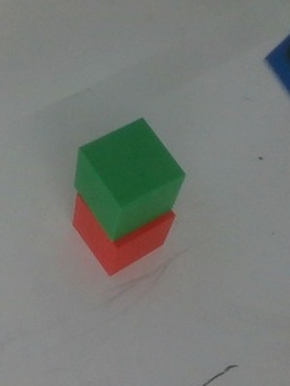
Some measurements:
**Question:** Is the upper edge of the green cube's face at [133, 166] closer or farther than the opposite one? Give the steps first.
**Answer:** Normal (right, down, forward): x=0.13, y=-0.45, z=-0.88
Result: farther

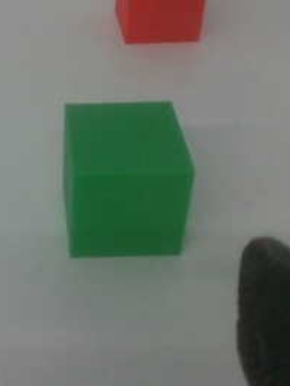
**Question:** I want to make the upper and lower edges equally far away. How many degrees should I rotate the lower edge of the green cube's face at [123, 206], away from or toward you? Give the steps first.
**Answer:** Normal (right, down, forward): x=0.15, y=0.72, z=-0.68
Result: turn it toward me by 47 degrees

